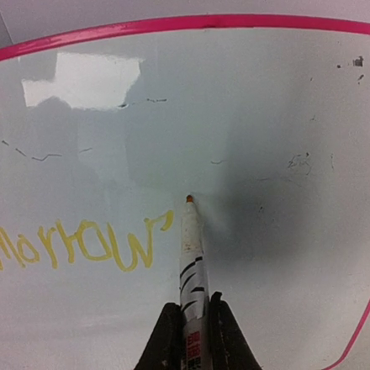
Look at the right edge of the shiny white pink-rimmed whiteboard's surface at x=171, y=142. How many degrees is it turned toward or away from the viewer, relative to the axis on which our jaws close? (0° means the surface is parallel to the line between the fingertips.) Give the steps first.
Normal (right, down, forward): x=0.02, y=0.43, z=-0.90
Line between the fingertips: x=1.00, y=-0.01, z=-0.03
Result: away by 3°
